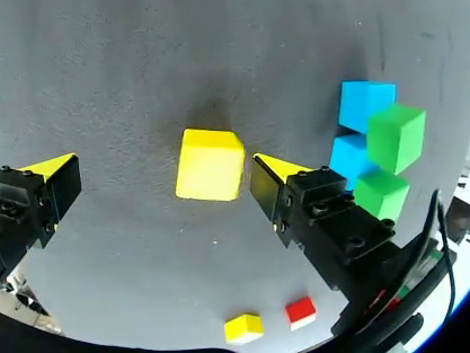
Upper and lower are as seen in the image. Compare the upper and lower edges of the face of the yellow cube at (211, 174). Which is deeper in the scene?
Lower.
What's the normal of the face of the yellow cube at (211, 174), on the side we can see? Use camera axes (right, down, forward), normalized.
[0.20, 0.46, -0.86]
